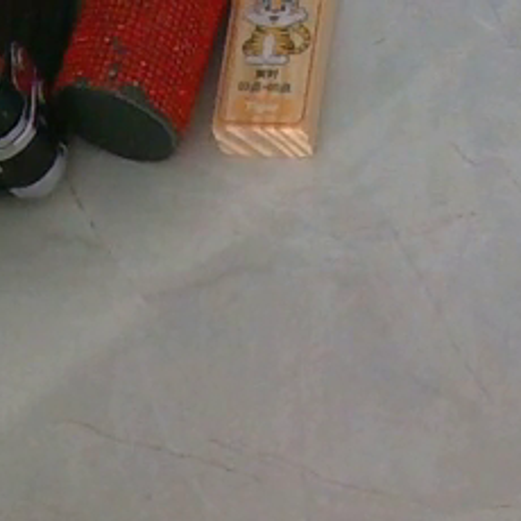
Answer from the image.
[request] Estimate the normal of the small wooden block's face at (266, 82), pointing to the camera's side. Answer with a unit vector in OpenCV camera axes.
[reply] x=-0.19, y=-0.42, z=-0.89
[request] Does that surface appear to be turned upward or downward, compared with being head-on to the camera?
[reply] Up.
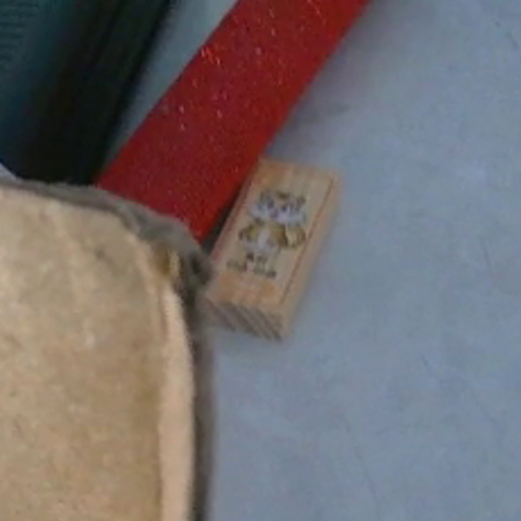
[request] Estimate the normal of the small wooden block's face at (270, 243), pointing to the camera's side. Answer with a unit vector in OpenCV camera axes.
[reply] x=-0.03, y=-0.64, z=-0.77
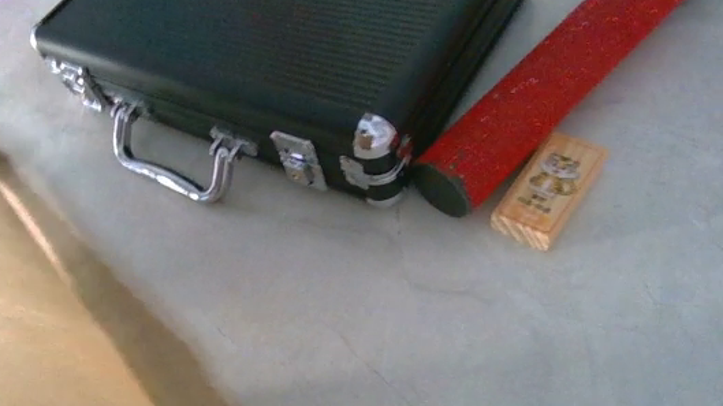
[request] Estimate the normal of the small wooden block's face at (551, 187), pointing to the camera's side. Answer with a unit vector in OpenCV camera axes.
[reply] x=-0.14, y=-0.56, z=-0.82
